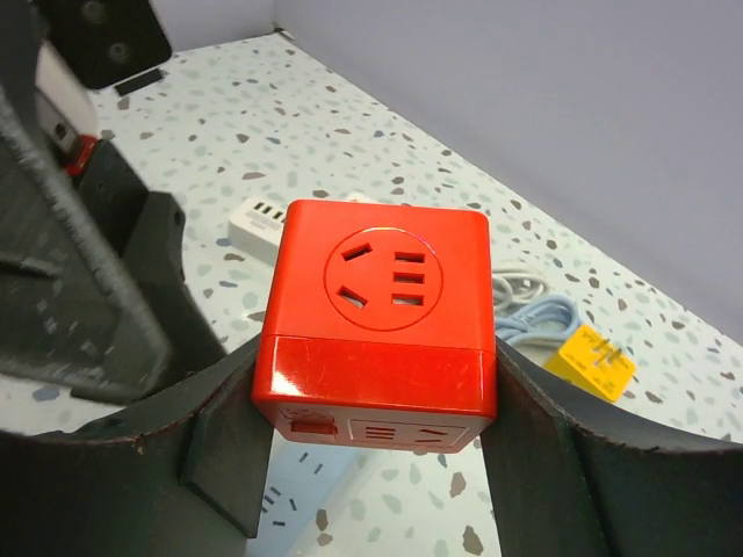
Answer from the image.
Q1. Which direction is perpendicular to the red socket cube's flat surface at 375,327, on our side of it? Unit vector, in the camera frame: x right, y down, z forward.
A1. (0.02, -0.47, -0.88)

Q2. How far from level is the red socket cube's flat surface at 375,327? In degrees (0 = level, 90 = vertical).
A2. 18°

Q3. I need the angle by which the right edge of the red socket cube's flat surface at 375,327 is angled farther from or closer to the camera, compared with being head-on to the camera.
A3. 2° farther

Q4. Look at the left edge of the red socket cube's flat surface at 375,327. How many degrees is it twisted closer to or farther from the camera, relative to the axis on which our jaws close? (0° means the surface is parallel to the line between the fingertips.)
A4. 2° closer

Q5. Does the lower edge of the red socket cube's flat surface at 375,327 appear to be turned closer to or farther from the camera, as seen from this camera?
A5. closer

